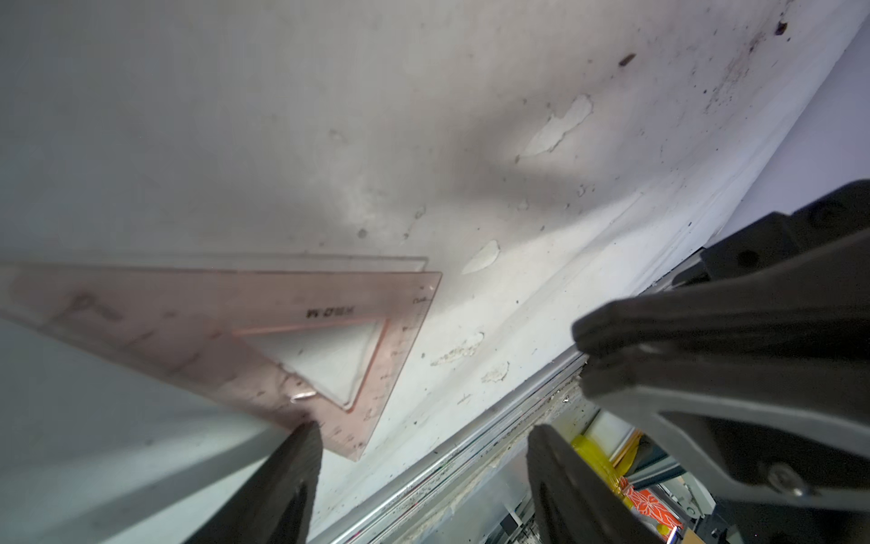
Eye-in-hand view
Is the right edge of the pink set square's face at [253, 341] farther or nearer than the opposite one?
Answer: farther
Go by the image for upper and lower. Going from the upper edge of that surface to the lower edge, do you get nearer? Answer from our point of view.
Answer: no
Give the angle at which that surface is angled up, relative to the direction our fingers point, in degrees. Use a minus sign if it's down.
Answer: -13
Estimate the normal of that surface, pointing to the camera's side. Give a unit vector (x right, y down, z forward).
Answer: (0.60, 0.52, -0.61)
